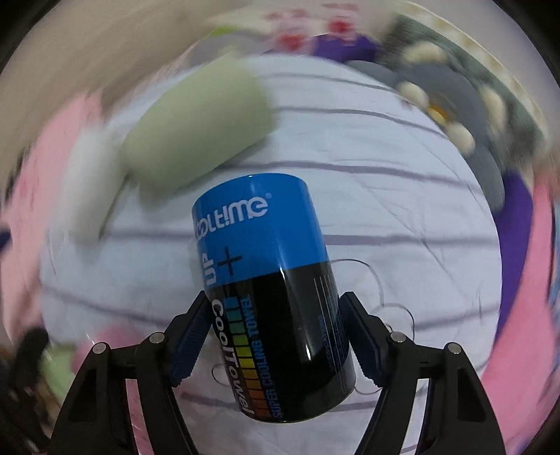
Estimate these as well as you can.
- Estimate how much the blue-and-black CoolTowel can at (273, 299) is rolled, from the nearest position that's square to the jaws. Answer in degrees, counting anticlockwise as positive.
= 11
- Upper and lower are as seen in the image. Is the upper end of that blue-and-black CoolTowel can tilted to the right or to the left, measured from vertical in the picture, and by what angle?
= To the left by 10°.
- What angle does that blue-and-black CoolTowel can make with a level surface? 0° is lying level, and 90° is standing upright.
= 3°.
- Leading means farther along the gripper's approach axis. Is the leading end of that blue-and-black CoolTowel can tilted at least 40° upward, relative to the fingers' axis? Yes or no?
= Yes.
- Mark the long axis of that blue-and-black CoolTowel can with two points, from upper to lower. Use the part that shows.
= (252, 175) and (297, 421)
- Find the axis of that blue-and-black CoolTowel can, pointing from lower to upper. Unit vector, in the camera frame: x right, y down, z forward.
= x=-0.18, y=-0.95, z=0.24
